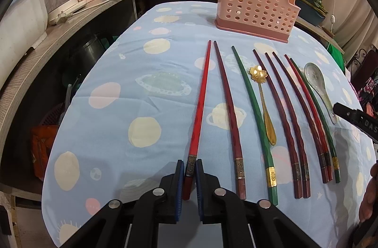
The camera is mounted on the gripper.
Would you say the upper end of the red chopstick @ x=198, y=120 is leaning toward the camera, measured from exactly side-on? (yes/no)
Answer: No
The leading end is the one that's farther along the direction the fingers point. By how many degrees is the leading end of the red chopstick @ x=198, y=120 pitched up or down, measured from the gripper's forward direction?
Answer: 47 degrees up
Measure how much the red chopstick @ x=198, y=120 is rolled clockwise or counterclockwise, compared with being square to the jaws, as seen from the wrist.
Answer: 13 degrees clockwise
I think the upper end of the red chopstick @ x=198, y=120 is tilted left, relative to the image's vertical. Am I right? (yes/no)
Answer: No
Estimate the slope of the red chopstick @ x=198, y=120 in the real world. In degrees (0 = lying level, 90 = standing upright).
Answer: 1 degree
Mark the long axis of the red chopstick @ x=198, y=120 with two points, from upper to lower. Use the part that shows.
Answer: x=209, y=40 and x=185, y=200
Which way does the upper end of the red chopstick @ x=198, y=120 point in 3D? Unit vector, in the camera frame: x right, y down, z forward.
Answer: (0.16, -0.87, 0.47)
